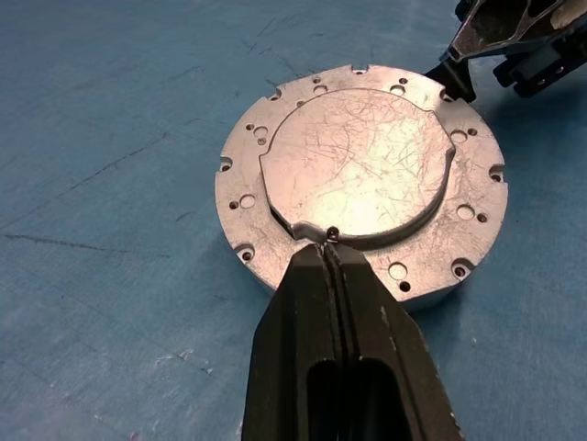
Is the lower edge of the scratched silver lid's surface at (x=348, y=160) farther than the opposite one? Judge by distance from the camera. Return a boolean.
False
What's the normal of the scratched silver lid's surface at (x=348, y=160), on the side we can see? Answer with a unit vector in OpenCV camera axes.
x=-0.12, y=-0.43, z=-0.89
